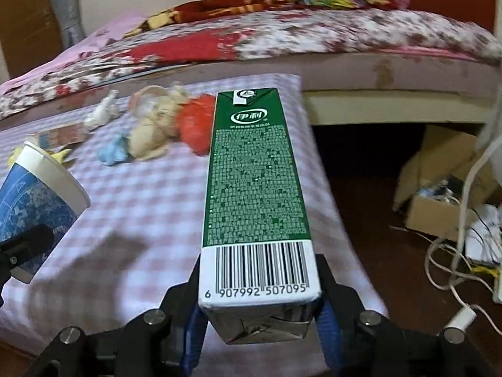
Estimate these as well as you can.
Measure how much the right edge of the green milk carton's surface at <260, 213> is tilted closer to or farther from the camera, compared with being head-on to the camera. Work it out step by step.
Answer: Normal (right, down, forward): [-0.10, -0.69, -0.72]
Result: closer by 5 degrees
